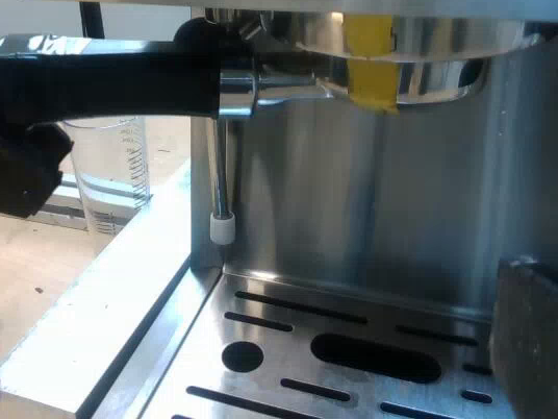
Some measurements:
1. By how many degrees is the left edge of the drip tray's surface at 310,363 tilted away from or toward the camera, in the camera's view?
2 degrees toward the camera
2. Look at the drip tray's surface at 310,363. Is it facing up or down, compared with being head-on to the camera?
Up
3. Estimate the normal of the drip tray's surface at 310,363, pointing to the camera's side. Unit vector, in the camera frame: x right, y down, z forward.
x=0.00, y=-0.85, z=-0.53
